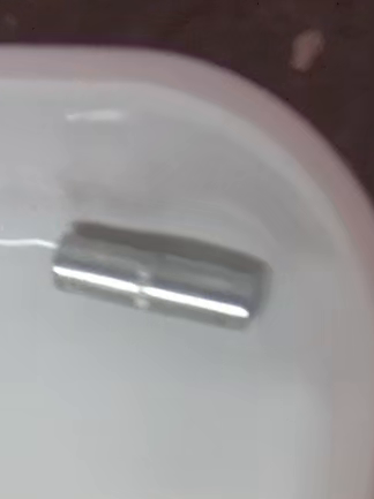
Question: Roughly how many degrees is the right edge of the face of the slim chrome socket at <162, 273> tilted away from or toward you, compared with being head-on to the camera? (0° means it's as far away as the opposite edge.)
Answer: 11 degrees toward

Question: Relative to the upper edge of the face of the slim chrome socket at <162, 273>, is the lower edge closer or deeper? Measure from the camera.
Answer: deeper

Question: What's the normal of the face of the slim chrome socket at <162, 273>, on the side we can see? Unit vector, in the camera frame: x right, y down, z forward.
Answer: [-0.17, 0.11, -0.98]

